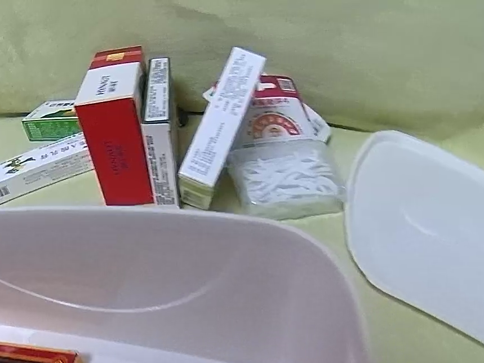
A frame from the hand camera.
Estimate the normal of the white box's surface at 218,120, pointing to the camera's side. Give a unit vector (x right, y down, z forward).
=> [0.09, -0.31, -0.95]
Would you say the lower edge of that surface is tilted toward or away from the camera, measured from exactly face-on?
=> toward
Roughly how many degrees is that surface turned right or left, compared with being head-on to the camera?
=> 2° right
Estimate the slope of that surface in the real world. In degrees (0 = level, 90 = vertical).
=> 32°
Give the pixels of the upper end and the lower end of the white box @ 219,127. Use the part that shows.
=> 249,51 and 187,204
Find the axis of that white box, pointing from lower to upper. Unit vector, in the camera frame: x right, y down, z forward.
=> [0.37, -0.88, 0.30]
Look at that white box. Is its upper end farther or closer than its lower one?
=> farther
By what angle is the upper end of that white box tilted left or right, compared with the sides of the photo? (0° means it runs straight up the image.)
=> 22° right
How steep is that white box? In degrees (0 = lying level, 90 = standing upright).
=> 29°
